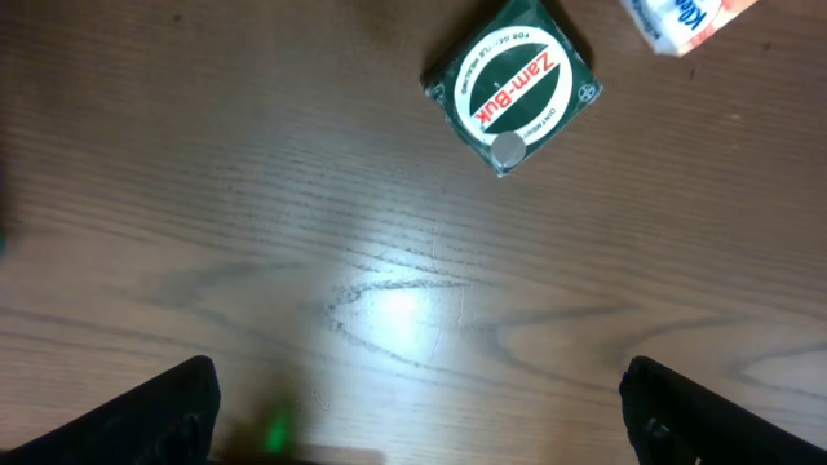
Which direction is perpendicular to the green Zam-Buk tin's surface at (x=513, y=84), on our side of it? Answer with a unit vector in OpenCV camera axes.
[0.00, 0.45, -0.89]
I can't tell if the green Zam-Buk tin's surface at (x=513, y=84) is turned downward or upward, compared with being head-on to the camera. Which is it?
down
